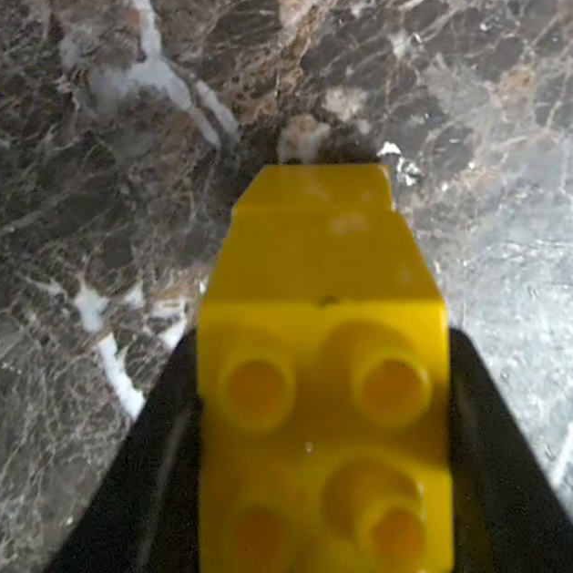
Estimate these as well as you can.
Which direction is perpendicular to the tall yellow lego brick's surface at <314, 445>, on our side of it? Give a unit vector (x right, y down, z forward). (-0.03, 0.26, -0.97)
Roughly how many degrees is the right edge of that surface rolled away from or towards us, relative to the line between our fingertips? 0°.
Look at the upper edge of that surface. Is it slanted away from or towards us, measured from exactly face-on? Towards us.
